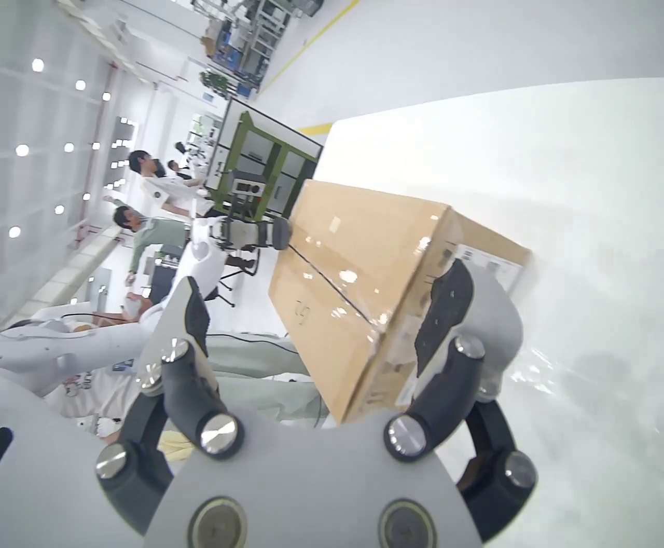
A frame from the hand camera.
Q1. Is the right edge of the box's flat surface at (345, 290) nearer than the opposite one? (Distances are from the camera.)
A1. Yes.

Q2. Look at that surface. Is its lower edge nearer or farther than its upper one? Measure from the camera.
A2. Nearer.

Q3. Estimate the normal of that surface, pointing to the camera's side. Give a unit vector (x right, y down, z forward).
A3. (-0.83, -0.17, -0.53)

